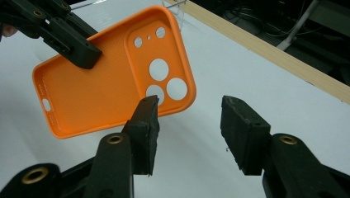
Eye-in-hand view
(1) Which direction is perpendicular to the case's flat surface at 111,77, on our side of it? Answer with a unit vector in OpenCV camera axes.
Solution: x=-0.30, y=0.21, z=-0.93
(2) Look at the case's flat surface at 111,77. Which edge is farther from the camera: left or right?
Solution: Left
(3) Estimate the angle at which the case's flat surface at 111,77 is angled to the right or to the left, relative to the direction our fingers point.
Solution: 18 deg left
